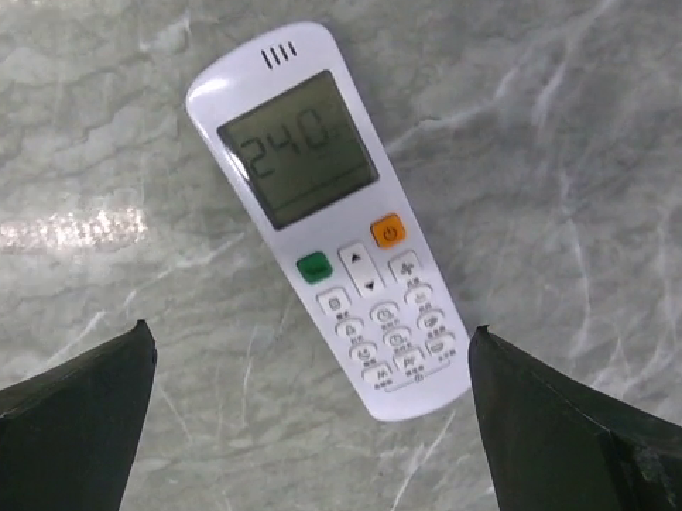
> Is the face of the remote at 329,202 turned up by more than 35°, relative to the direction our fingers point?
no
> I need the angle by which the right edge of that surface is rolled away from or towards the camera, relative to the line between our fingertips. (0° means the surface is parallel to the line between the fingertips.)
7° away
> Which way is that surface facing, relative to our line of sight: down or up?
down
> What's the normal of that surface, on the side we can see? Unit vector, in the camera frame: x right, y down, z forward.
[0.13, 0.40, -0.91]
